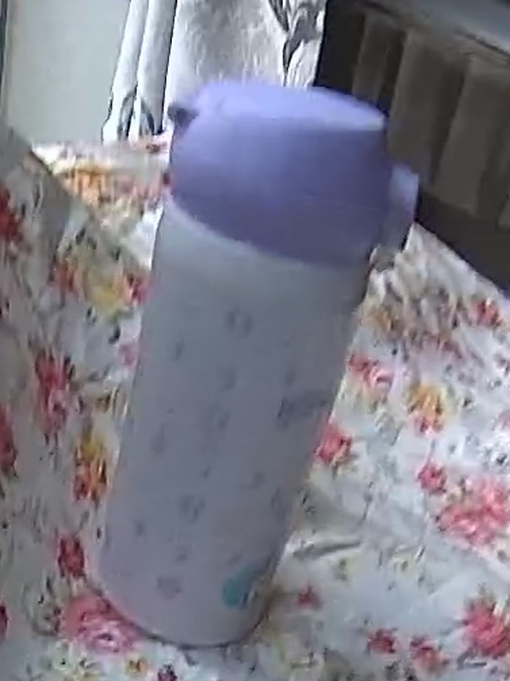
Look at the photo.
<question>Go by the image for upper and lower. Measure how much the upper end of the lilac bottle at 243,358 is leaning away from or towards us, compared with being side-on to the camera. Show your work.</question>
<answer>Ends: upper 313,84; lower 153,636
Axis, lower to upper (right, down, forward): (0.29, -0.87, -0.40)
Result: towards by 27°</answer>
